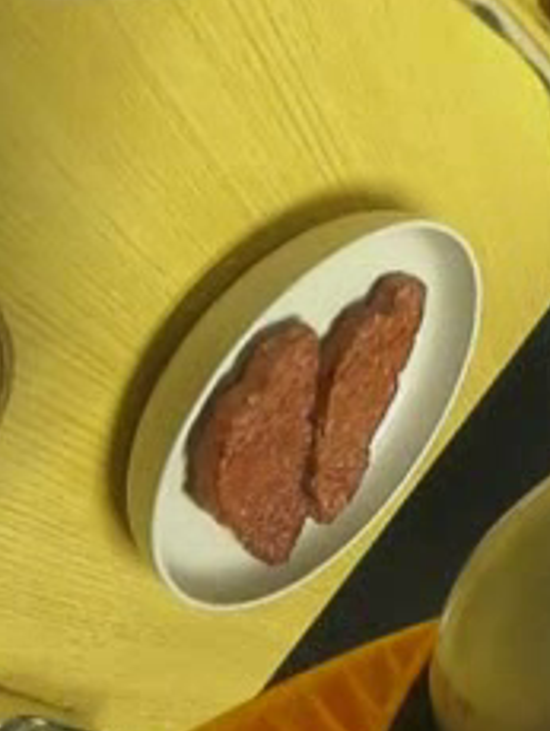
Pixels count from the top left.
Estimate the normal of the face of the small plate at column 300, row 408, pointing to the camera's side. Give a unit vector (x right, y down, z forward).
(0.73, 0.43, -0.53)
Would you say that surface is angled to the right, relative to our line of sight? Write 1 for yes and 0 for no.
1
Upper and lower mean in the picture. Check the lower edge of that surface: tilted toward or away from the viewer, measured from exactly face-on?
away from the viewer
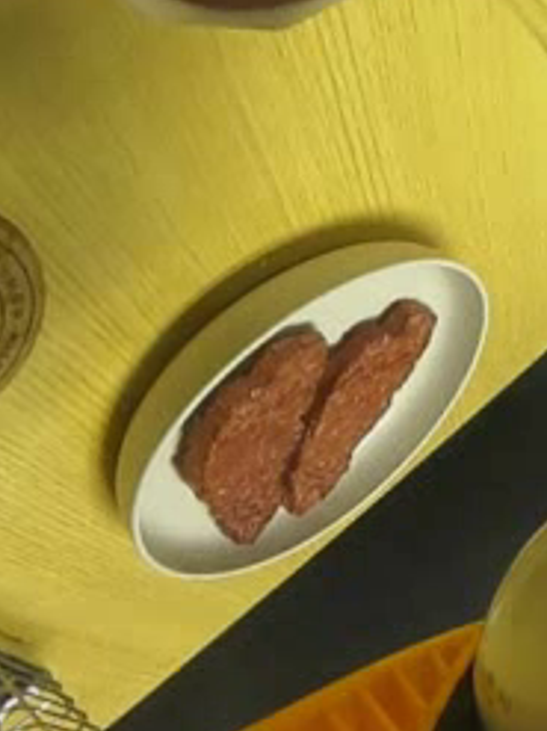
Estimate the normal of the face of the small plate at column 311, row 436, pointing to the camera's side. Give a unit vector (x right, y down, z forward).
(0.64, 0.58, -0.51)
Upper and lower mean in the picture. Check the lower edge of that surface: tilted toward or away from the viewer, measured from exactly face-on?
away from the viewer
